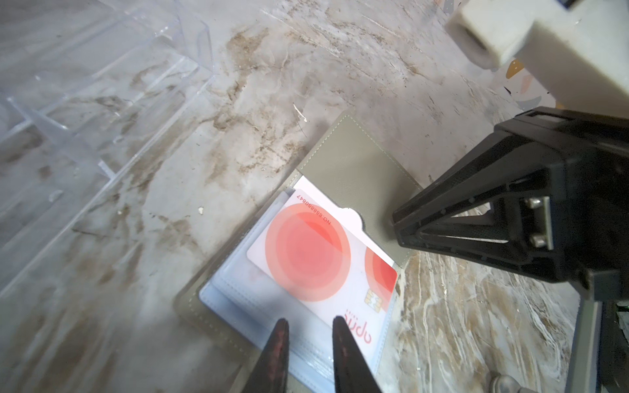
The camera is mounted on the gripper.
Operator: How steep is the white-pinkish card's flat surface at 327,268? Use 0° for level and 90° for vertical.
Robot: 3 degrees.
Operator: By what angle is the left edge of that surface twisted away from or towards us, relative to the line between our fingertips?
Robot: 22 degrees towards us.
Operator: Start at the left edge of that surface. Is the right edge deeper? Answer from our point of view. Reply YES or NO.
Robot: YES
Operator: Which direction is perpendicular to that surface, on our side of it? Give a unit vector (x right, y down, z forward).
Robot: x=0.39, y=-0.37, z=-0.84
